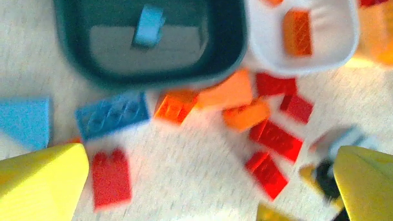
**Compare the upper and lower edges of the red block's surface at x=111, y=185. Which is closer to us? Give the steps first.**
Normal (right, down, forward): (0.33, 0.08, -0.94)
Result: upper

